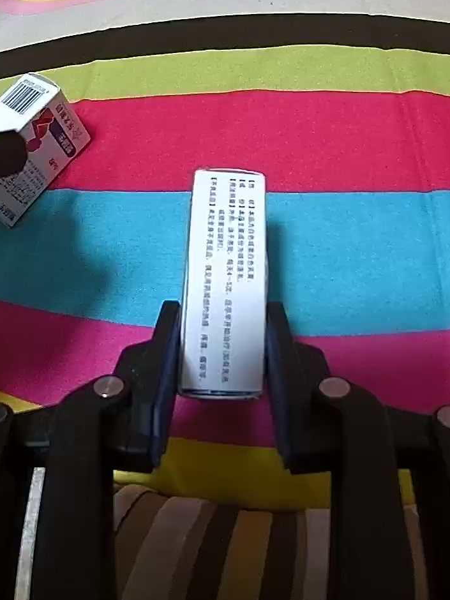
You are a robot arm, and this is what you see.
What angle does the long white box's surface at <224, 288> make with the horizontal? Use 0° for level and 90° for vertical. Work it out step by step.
Normal (right, down, forward): x=0.04, y=-0.26, z=-0.97
Up: x=-0.14, y=-0.31, z=-0.94
Result: 11°

